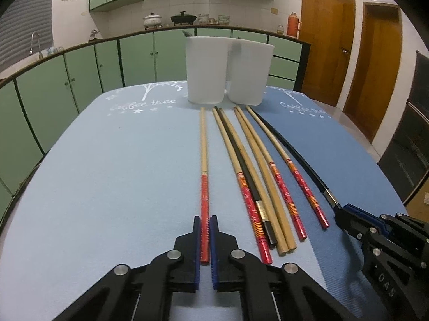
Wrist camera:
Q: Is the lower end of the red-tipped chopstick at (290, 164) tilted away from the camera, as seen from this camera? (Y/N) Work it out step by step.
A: Ends: lower (326, 228); upper (246, 105)
Axis, upper to lower (right, down, forward): [0.18, 0.65, -0.73]
Result: N
